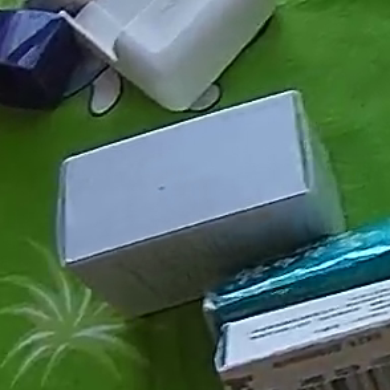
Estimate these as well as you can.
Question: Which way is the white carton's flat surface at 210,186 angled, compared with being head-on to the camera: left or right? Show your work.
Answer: Normal (right, down, forward): (-0.38, -0.45, -0.81)
Result: Left.

